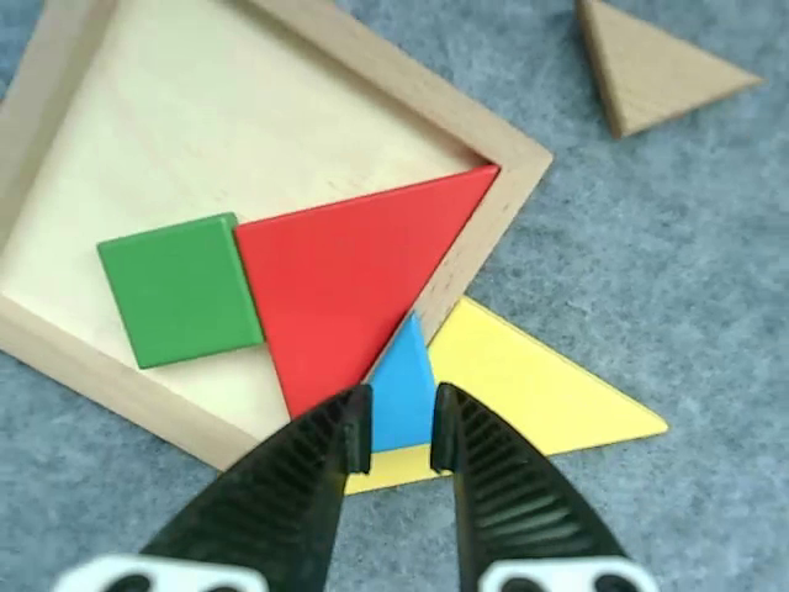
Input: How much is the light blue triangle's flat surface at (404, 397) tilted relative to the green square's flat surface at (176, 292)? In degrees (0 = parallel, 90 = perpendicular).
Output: 10°.
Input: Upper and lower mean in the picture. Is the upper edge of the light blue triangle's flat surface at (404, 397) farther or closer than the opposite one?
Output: Closer.
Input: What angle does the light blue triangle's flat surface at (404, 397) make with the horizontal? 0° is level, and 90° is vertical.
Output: 11°.
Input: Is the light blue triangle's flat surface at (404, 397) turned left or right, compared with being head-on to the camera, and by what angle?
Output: 13° left.
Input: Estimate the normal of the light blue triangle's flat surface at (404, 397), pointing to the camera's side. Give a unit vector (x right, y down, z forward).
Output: (-0.22, 0.15, -0.96)
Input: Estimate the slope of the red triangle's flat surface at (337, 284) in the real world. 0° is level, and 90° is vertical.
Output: 1°.
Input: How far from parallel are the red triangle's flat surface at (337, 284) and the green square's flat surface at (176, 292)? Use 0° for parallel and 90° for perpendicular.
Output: 2°.
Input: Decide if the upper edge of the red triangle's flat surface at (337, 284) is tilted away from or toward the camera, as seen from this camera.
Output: Toward the camera.
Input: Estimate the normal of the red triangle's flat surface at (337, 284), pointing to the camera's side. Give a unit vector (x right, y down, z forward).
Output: (-0.02, 0.22, -0.97)
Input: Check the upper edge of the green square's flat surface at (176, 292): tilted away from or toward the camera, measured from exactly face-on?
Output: Toward the camera.
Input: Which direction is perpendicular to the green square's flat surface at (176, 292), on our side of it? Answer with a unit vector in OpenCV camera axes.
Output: (-0.06, 0.21, -0.98)
